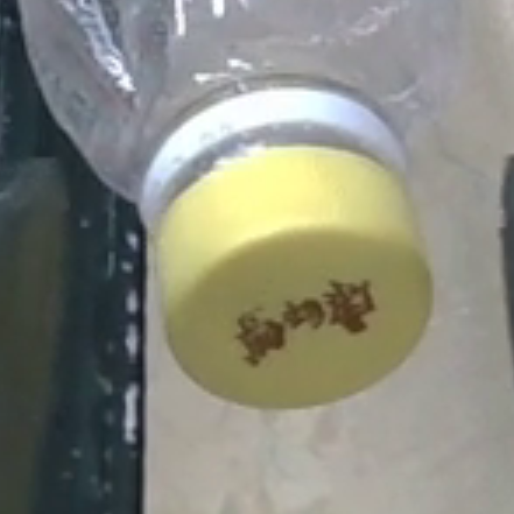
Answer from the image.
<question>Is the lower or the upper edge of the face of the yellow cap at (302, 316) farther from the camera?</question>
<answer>the lower edge</answer>
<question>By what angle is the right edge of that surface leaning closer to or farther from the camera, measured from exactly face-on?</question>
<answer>farther from the camera by 7 deg</answer>
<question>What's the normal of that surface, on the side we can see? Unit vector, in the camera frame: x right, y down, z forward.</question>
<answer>[0.06, 0.64, -0.76]</answer>
